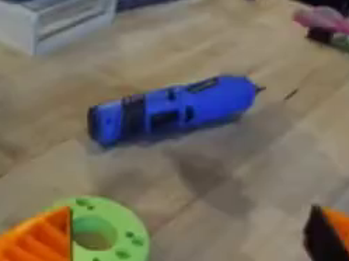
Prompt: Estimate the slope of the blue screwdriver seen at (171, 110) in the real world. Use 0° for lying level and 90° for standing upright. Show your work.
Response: Ends: right (261, 90); left (88, 129)
Axis, left to right (right, down, forward): [0.81, -0.18, 0.56]
Up: [0.24, -0.82, -0.52]
Result: 3°

